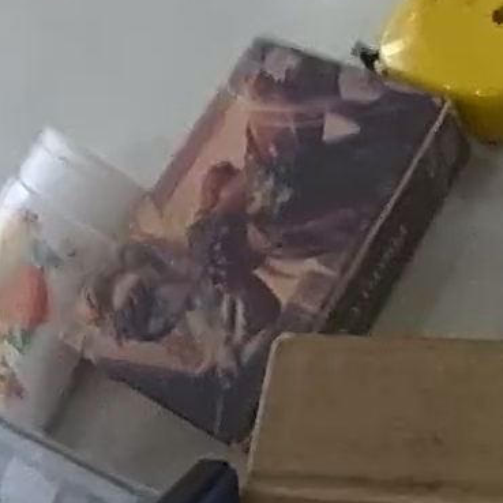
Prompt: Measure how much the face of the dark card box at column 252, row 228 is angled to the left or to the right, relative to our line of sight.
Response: 28° left.

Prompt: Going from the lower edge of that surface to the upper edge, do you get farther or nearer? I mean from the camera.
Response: Farther.

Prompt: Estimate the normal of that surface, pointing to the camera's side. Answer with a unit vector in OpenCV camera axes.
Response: x=-0.42, y=-0.43, z=-0.80

